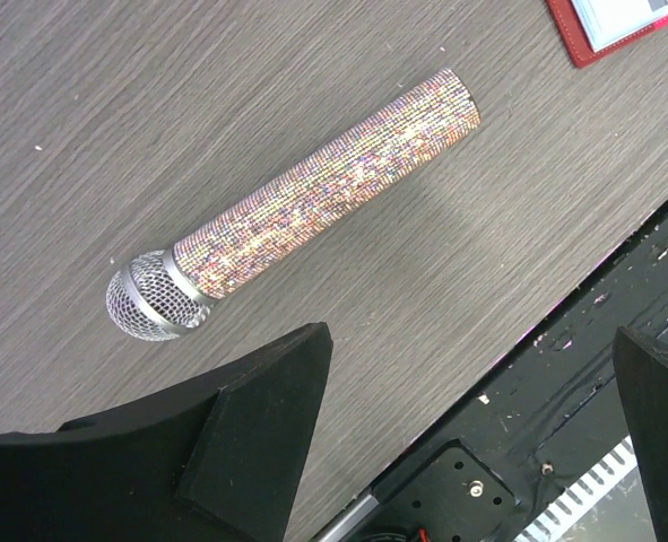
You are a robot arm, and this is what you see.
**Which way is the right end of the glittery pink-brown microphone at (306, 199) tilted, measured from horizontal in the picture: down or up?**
Up.

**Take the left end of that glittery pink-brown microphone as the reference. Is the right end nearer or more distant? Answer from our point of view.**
Nearer.

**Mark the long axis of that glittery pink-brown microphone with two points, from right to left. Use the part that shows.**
(466, 88) and (121, 329)

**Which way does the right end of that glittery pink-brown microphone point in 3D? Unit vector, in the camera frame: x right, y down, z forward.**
x=0.79, y=-0.58, z=-0.17

